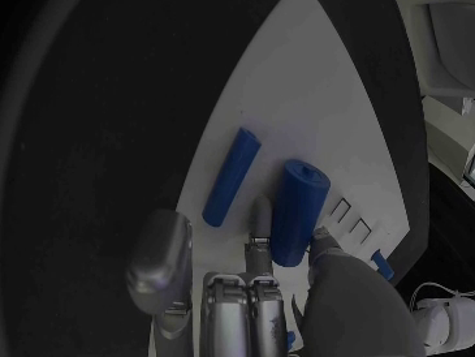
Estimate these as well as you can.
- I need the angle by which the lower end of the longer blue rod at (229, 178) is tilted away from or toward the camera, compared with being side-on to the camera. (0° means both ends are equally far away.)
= 17 degrees away
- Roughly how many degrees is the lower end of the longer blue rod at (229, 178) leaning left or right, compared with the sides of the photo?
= 24 degrees left
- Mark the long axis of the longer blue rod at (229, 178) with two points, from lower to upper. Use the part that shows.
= (210, 225) and (252, 133)
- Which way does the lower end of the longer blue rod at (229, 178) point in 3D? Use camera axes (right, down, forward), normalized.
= (-0.48, 0.83, 0.26)
